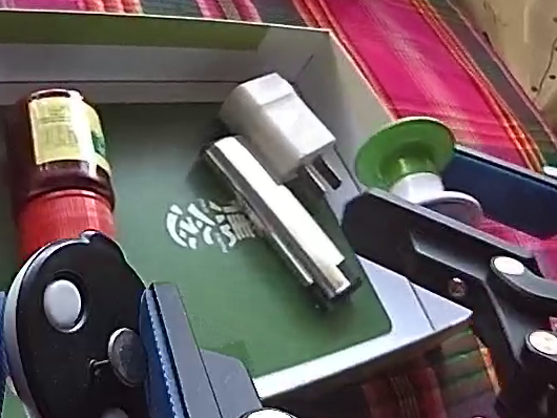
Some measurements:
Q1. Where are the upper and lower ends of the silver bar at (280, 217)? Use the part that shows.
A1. (216, 139) and (343, 296)

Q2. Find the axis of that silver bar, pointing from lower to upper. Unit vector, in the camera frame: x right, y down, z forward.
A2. (-0.63, -0.75, 0.19)

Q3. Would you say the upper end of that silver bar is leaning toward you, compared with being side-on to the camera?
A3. no

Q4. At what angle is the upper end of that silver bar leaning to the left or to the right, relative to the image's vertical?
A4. left by 39 degrees

